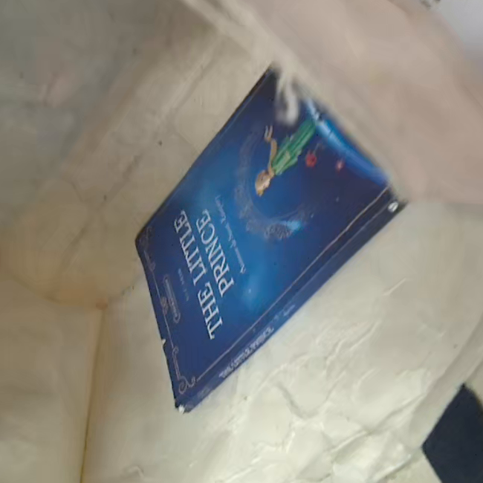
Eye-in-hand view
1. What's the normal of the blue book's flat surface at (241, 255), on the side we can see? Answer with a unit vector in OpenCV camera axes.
x=-0.66, y=-0.24, z=-0.71
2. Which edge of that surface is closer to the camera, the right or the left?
Right
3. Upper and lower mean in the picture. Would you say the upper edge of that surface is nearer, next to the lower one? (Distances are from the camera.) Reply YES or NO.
NO
